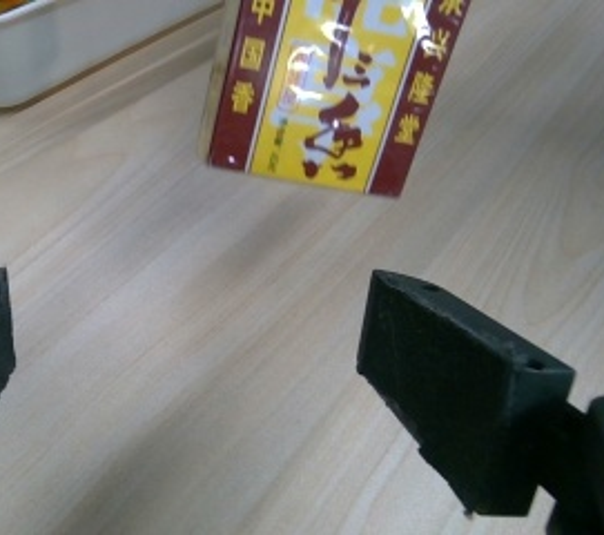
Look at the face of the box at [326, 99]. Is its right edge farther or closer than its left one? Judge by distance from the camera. farther
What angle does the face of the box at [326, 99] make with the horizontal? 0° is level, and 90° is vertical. 47°
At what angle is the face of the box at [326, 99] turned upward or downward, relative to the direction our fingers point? up by 1°
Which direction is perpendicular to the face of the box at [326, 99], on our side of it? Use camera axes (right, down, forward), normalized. (0.27, 0.29, -0.92)
